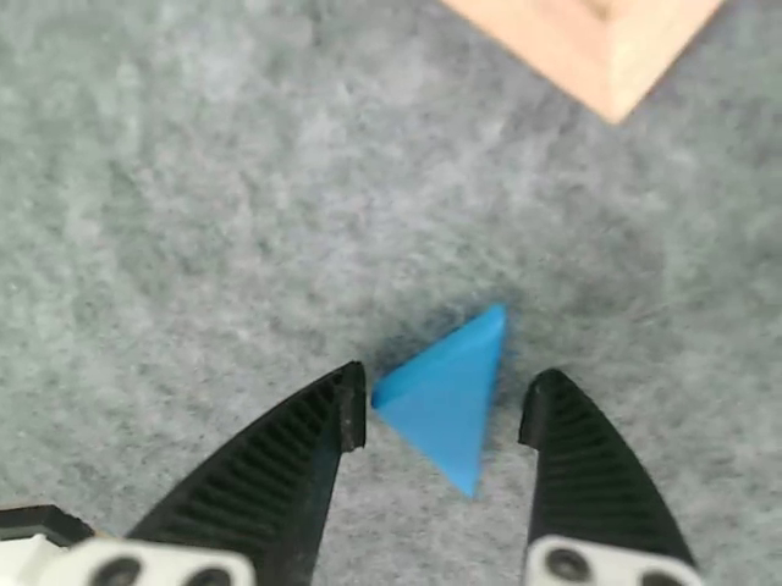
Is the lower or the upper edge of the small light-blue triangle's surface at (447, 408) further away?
lower
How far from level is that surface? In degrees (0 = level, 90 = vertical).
4 degrees
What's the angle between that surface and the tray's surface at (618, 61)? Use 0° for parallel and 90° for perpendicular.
10 degrees
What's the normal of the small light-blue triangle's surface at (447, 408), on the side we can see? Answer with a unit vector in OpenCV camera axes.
(-0.08, 0.57, -0.82)
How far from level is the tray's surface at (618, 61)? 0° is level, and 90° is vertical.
7 degrees
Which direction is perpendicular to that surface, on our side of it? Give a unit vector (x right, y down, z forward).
(-0.17, 0.44, -0.88)
